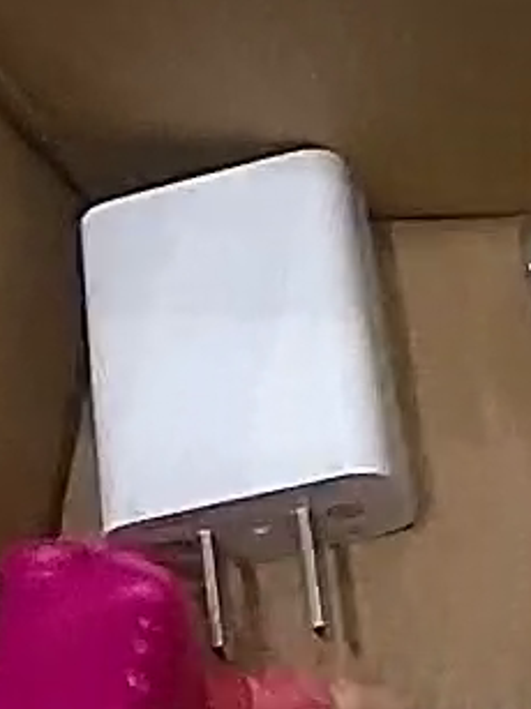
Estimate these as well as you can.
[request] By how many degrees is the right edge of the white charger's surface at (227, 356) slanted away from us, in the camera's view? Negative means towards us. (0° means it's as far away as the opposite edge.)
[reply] -13
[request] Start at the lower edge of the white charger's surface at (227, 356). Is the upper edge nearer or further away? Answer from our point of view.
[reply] Further away.
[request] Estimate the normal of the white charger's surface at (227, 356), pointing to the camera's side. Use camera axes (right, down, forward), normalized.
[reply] (-0.19, -0.38, -0.91)
